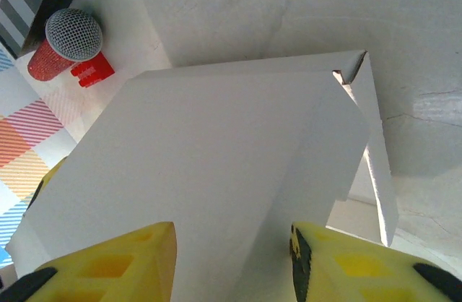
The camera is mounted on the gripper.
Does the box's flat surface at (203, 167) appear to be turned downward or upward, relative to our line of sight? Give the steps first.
Normal (right, down, forward): (-0.52, -0.53, -0.67)
Result: Up.

